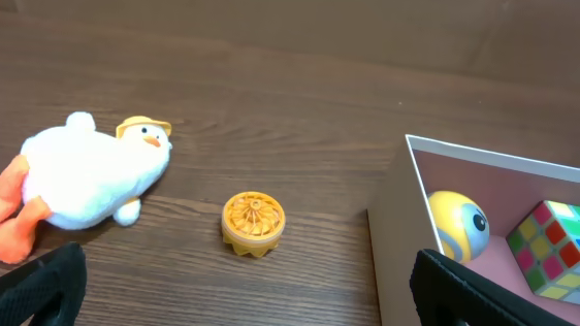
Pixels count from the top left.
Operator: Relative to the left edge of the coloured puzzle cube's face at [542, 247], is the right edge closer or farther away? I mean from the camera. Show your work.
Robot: Normal (right, down, forward): x=-0.98, y=-0.17, z=-0.06
Result: closer
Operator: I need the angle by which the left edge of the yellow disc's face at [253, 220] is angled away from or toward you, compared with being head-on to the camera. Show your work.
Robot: Normal (right, down, forward): x=0.20, y=-0.75, z=-0.63
Result: 10° toward
